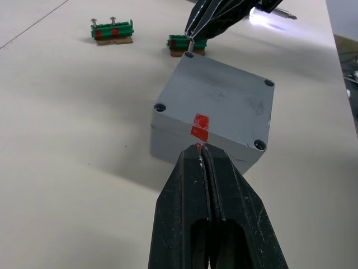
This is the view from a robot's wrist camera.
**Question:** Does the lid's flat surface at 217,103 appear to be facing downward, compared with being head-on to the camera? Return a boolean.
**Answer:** false

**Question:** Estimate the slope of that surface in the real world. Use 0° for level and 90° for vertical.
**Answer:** 0 deg

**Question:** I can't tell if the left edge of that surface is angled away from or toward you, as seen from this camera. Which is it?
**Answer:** toward me

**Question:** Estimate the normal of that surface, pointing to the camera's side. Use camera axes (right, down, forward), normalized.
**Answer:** [0.17, -0.57, -0.80]

